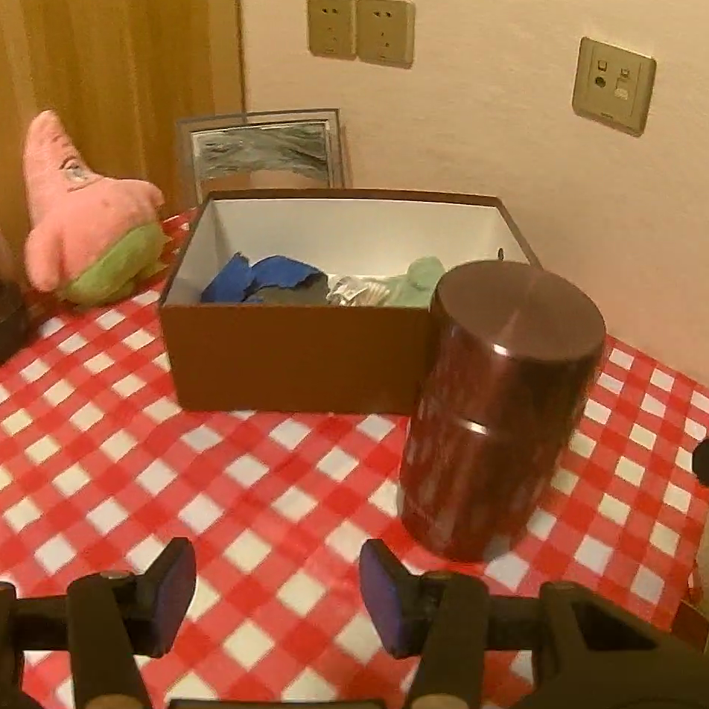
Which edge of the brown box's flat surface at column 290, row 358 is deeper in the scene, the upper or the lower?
Lower.
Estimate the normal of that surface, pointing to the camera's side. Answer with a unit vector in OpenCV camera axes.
x=0.02, y=0.65, z=-0.76
